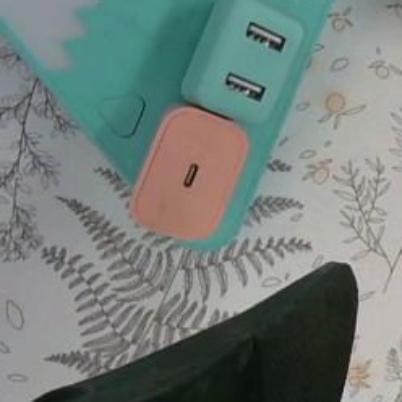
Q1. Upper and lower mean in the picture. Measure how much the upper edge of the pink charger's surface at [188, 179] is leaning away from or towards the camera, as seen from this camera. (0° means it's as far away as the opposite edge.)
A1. Towards the camera by 6 deg

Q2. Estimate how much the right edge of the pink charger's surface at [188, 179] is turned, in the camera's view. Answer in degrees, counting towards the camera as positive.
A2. 0

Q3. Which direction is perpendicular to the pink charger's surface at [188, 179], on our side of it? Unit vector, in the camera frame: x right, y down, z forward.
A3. x=0.01, y=0.14, z=-0.99

